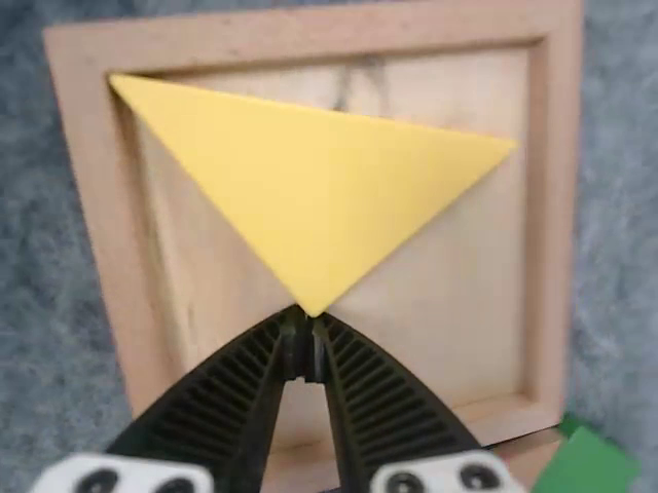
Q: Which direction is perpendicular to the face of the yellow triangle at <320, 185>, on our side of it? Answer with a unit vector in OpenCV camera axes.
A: x=0.19, y=0.23, z=-0.96
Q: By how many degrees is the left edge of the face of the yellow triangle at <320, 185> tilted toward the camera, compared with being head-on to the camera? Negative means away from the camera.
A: 10
